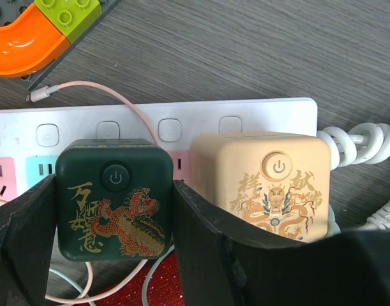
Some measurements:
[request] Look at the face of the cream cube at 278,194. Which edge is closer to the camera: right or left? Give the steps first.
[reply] Normal (right, down, forward): x=0.21, y=0.11, z=-0.97
Result: Left
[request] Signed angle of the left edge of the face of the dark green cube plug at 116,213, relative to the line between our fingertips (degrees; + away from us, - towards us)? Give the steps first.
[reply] Normal (right, down, forward): x=0.30, y=0.13, z=-0.95
Line between the fingertips: x=0.97, y=0.01, z=0.26
Result: -2
